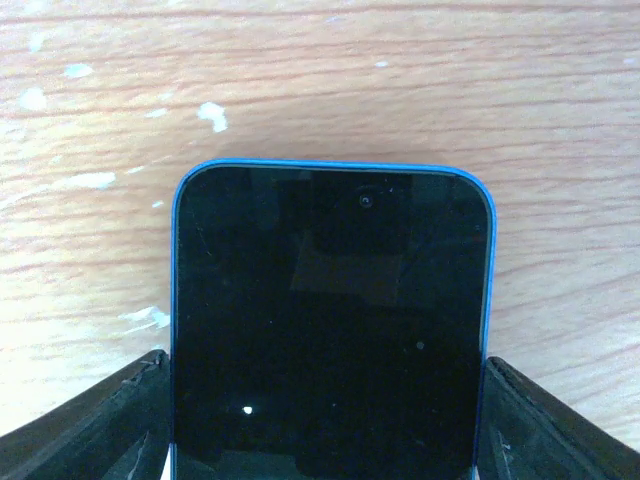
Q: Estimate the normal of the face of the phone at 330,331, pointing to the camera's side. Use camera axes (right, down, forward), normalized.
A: [-0.01, 0.05, -1.00]
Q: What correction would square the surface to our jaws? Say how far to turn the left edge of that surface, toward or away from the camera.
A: turn it away from the camera by 1 deg
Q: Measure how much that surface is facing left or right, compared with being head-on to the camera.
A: right by 1 deg
